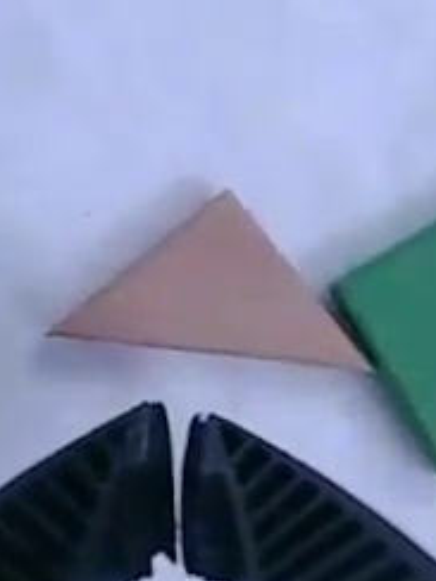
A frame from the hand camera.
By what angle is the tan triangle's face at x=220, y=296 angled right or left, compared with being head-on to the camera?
Right by 3°

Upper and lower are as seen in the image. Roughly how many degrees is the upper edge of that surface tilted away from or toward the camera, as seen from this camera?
Toward by 4°

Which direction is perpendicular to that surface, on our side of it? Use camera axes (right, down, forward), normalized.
(0.04, 0.06, -1.00)

